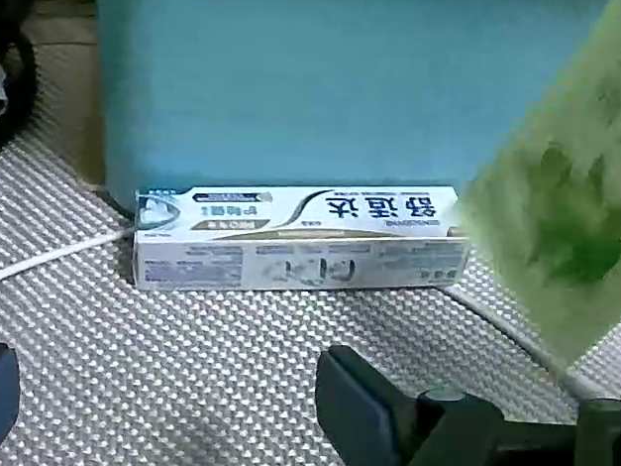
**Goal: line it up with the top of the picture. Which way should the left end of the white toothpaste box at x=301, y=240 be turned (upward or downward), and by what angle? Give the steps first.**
Ends: left x=133, y=243; right x=468, y=234
Result: Turn it 2 deg upward.

